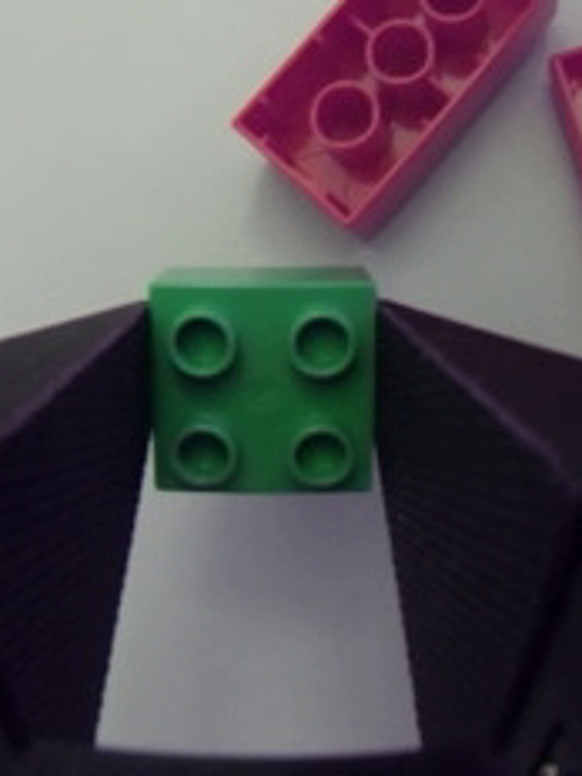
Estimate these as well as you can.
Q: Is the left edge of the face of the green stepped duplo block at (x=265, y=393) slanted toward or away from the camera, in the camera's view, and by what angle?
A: away by 1°
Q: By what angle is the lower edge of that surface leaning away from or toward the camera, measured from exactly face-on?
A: away by 17°
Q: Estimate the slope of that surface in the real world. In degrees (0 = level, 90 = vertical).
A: 21°
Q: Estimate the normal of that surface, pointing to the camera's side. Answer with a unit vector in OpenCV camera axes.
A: x=0.01, y=0.29, z=-0.96
